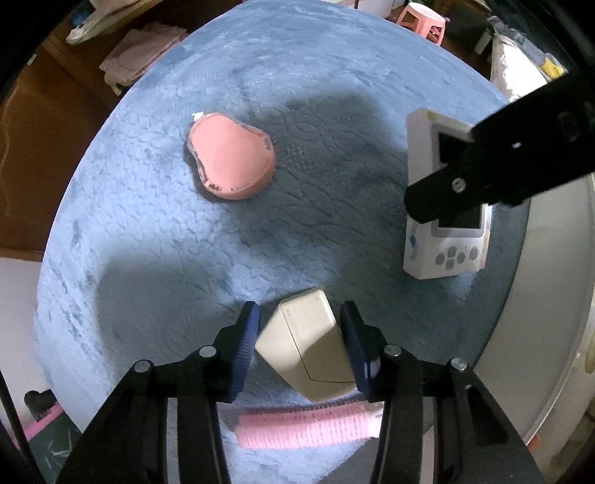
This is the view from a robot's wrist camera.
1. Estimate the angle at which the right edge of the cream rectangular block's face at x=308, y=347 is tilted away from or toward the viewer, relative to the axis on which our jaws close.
Away by 1°
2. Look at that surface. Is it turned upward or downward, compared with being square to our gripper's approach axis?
Up
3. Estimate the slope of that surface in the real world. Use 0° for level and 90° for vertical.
4°
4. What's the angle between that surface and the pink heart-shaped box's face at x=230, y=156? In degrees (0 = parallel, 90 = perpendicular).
5°
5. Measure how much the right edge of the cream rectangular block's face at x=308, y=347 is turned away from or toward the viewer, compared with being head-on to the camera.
Away by 5°
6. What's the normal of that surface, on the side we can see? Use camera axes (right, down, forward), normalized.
[0.03, -0.13, -0.99]
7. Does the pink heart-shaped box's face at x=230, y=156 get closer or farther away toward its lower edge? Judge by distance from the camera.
Closer
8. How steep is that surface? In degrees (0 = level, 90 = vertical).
3°
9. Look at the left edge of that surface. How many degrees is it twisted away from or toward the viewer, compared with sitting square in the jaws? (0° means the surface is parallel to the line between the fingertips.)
Away by 4°
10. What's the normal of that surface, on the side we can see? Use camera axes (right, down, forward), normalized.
[-0.05, -0.16, -0.99]
